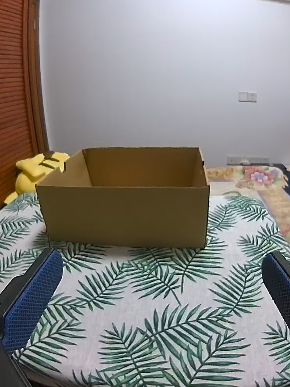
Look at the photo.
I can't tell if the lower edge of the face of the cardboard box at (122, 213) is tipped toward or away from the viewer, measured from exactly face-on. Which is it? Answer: away
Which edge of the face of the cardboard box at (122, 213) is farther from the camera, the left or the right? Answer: left
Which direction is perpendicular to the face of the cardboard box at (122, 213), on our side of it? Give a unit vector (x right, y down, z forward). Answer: x=-0.13, y=0.48, z=-0.87
